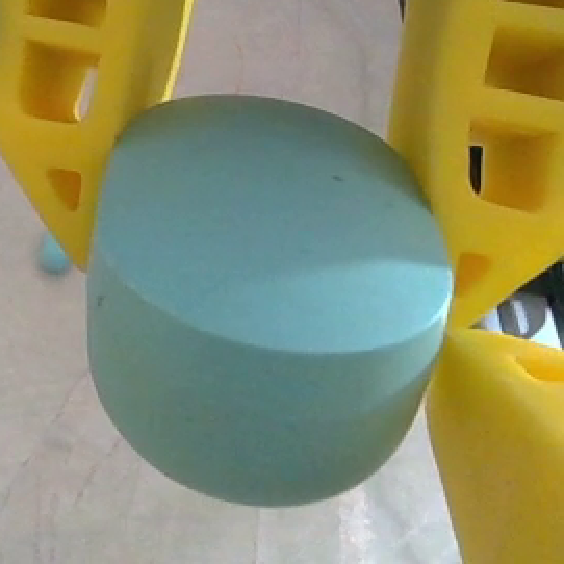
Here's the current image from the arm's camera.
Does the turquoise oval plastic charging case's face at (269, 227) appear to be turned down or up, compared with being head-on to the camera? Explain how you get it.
Normal (right, down, forward): [0.18, -0.73, -0.66]
Result: up
